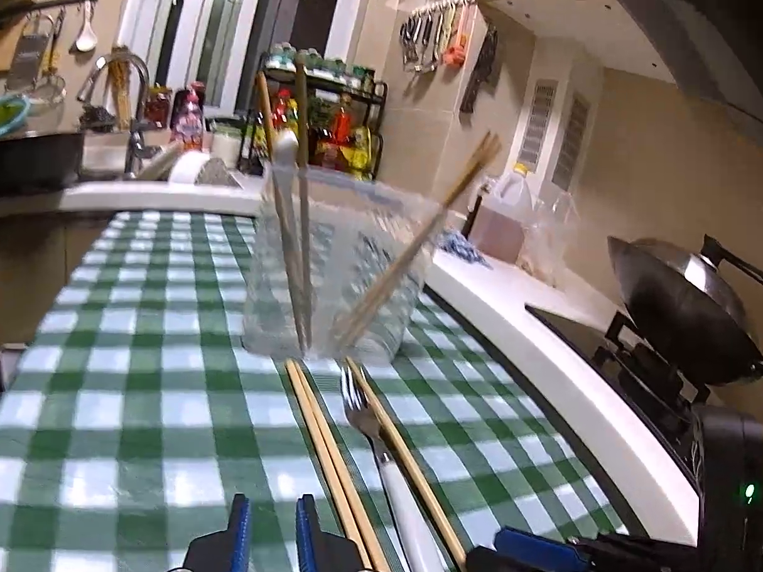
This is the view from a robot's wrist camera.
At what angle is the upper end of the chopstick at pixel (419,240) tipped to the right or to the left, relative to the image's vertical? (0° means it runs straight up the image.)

37 degrees right

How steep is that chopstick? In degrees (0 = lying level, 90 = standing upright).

70 degrees

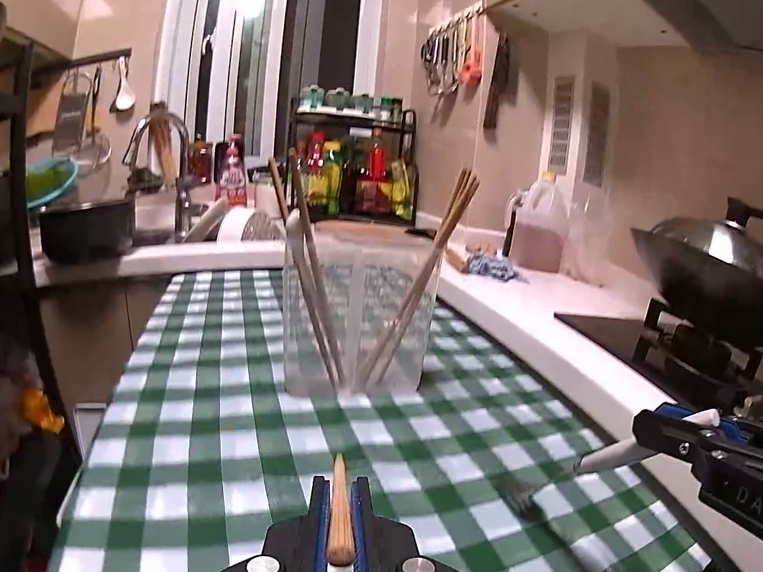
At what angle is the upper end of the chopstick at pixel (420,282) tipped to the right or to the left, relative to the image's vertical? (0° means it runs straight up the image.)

27 degrees right

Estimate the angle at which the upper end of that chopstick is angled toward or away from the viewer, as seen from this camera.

8 degrees toward

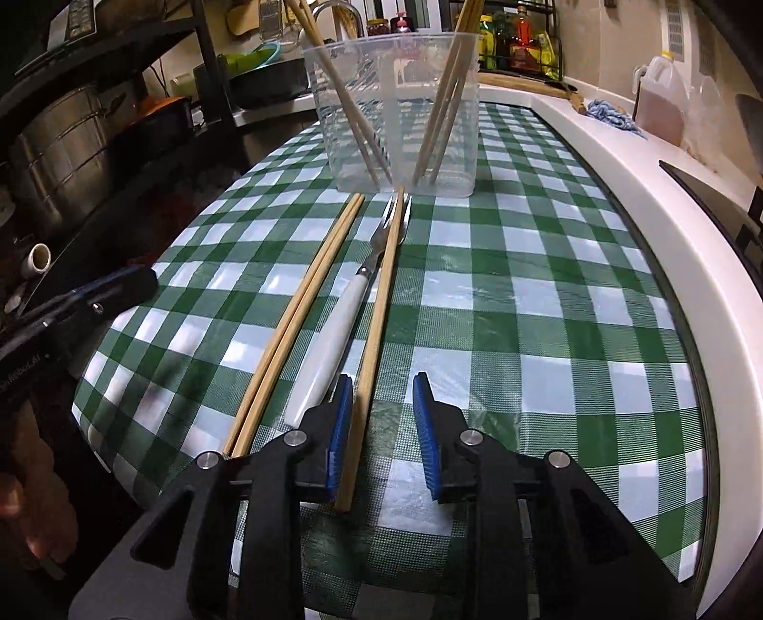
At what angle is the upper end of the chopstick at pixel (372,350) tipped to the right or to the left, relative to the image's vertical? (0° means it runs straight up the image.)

11 degrees right

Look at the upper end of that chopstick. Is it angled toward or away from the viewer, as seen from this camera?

Away

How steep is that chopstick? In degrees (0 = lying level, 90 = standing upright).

2 degrees

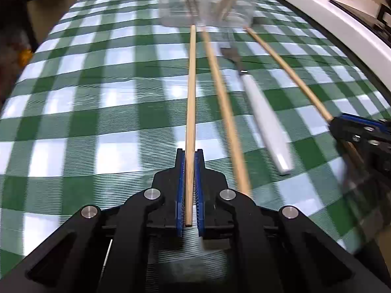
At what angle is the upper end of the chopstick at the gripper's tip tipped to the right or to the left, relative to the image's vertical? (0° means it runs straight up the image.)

1 degree right

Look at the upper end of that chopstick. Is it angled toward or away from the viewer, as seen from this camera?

Away

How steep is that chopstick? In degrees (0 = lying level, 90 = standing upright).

2 degrees

